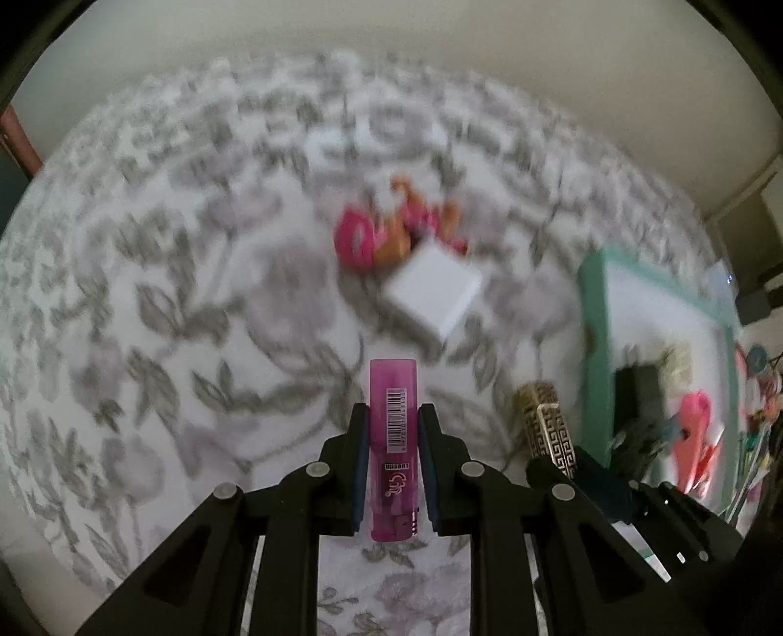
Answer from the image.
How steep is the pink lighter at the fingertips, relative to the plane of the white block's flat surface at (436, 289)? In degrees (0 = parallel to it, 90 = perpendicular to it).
3 degrees
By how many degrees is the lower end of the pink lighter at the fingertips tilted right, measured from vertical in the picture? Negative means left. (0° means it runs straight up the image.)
1
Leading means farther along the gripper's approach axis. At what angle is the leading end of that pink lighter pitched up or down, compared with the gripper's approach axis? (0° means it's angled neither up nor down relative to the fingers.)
63 degrees up
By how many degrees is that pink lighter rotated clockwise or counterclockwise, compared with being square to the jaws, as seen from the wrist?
1 degree counterclockwise
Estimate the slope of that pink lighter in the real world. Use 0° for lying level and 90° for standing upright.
4 degrees
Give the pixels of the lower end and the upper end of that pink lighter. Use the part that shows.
(394, 541) and (391, 359)
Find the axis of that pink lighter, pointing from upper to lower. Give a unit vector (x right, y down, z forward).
x=0.02, y=0.97, z=-0.26
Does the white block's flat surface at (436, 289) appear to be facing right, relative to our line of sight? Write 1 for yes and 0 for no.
1
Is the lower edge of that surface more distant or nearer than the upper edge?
nearer
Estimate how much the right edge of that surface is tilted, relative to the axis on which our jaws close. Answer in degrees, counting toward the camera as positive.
-6
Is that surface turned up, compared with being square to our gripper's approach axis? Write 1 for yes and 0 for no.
1
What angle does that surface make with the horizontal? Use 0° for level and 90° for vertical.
2 degrees
